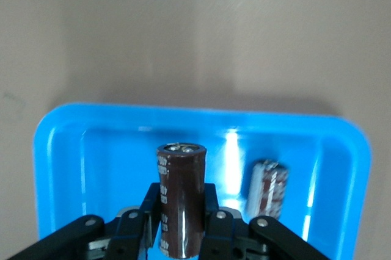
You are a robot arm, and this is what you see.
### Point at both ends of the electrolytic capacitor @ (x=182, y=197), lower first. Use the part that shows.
(x=185, y=259) and (x=180, y=142)

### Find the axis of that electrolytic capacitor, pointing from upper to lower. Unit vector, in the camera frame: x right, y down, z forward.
(0.04, 0.98, 0.18)

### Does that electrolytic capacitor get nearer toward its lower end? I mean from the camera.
No.

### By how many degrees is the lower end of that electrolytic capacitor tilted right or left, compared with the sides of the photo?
3 degrees right.

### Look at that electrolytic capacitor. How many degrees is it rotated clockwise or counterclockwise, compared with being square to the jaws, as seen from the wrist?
1 degree counterclockwise.

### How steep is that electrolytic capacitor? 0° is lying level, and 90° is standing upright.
2 degrees.

